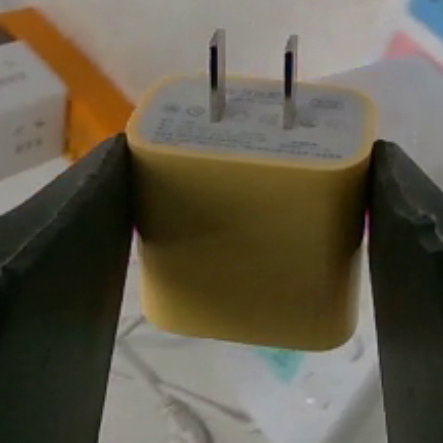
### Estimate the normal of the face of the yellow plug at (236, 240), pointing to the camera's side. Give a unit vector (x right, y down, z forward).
(-0.24, 0.62, -0.75)

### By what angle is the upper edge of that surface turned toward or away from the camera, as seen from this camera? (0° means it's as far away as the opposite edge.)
Toward by 41°.

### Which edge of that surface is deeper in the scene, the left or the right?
Left.

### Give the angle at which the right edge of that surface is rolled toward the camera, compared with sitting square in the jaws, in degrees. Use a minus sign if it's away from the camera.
10

